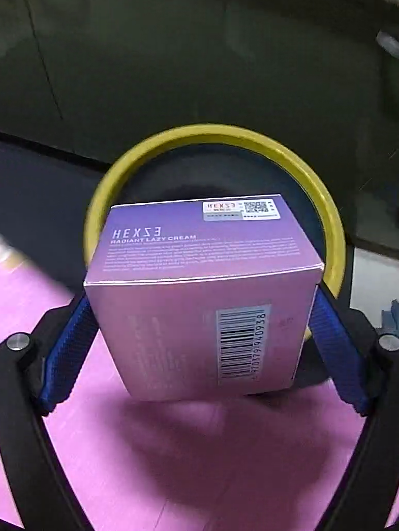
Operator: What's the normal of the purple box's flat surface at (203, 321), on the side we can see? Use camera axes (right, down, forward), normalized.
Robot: x=0.04, y=0.62, z=-0.79
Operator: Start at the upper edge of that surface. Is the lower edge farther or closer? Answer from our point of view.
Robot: Farther.
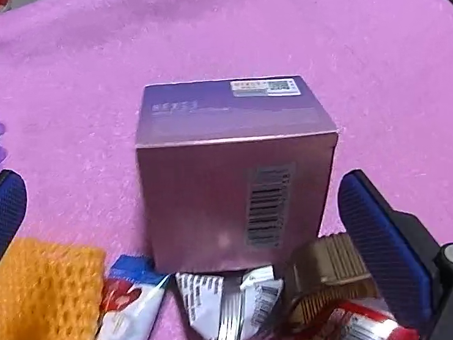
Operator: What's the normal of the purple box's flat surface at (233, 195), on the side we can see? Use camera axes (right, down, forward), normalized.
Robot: x=0.10, y=0.59, z=-0.80
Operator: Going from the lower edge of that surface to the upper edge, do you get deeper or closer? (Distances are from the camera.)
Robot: Closer.
